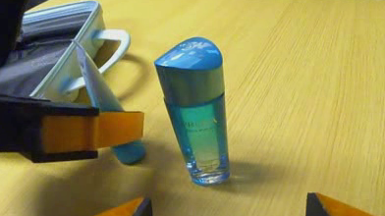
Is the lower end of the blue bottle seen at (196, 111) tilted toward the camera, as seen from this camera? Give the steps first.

Ends: lower (209, 184); upper (185, 38)
Axis, upper to lower (right, down, forward): x=0.11, y=0.74, z=0.66
Result: No

